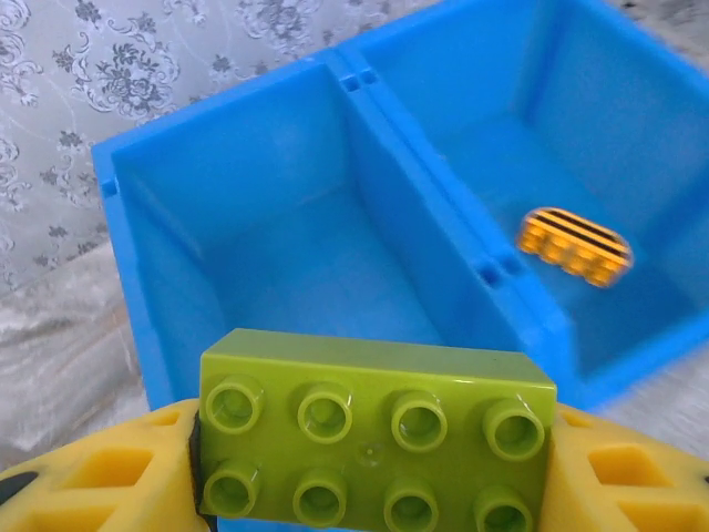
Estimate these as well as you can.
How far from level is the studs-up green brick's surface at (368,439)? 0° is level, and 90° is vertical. 30°
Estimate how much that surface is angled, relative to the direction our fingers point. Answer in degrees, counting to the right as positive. -3
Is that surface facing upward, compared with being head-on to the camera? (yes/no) no
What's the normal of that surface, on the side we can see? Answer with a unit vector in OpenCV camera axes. [-0.08, 0.08, -0.99]
